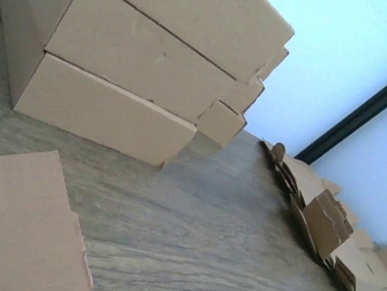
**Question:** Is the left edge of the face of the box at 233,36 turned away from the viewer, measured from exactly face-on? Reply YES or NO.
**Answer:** NO

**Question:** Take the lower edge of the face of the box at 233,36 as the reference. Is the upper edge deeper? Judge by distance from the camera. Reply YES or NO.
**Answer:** NO

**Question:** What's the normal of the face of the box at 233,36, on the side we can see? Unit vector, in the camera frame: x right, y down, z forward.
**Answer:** (0.33, 0.73, -0.60)

